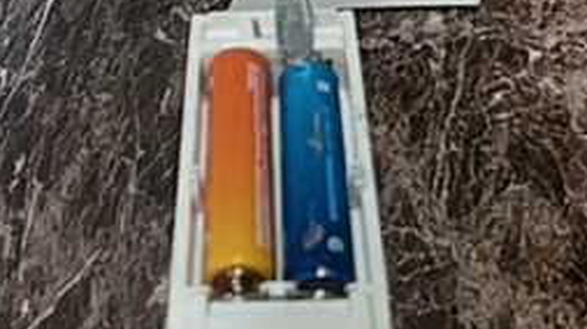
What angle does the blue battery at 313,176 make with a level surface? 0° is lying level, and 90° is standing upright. 6°
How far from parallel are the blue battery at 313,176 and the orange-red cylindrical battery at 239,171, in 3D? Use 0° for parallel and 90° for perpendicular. 1°
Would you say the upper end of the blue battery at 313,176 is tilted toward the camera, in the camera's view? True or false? false
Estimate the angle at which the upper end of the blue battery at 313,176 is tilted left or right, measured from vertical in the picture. left by 4°
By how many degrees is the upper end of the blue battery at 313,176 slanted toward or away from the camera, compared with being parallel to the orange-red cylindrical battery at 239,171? 0°
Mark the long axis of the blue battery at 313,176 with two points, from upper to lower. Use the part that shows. 306,61 and 320,292
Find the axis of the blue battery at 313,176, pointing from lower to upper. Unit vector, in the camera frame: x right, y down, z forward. x=-0.03, y=-0.77, z=0.64
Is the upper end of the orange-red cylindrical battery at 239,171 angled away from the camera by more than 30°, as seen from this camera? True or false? true
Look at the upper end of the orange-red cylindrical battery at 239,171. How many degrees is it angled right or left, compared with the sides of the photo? right by 2°
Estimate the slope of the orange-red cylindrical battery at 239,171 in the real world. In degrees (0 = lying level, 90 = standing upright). 6°
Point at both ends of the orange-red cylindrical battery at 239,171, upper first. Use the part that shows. 244,49 and 235,293
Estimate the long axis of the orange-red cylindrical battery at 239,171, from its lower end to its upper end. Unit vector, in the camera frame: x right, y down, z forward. x=-0.01, y=-0.77, z=0.64
